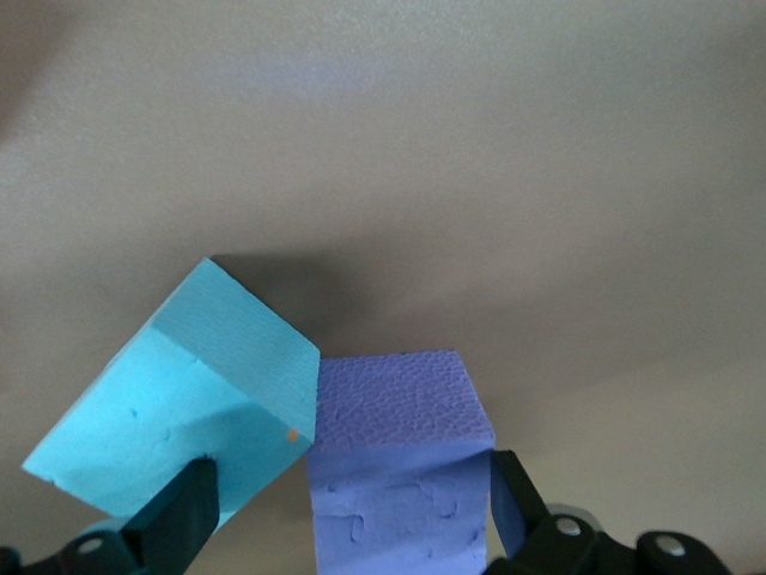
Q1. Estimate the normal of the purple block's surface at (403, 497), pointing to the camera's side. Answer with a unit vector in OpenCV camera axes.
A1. [0.05, 0.27, -0.96]

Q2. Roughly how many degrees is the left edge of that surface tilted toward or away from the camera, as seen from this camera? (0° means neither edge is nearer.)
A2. toward by 7 deg

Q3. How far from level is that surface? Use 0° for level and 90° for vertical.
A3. 4 deg

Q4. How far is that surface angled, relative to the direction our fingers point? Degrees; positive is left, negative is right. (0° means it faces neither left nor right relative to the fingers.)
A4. -3

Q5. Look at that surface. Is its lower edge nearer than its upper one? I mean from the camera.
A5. nope

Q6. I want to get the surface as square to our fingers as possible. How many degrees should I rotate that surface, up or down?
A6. turn it up by 10 deg

